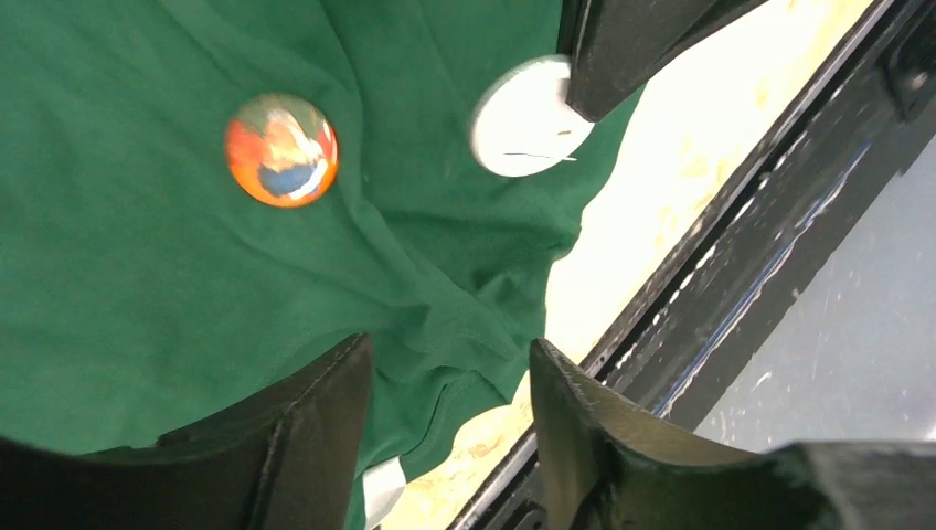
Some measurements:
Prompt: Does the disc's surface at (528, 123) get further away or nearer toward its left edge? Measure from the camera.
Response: Nearer.

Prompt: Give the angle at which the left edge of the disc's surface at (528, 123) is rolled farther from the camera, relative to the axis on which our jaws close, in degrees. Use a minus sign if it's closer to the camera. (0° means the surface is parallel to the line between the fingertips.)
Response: -16

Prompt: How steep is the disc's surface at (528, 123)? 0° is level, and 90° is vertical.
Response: 36°.

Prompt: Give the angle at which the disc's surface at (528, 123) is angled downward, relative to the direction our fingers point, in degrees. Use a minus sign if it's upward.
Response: 4

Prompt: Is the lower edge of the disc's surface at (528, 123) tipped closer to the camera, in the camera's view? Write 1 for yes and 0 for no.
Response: 0

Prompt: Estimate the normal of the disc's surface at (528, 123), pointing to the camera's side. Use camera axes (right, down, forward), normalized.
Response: x=0.27, y=0.76, z=-0.59

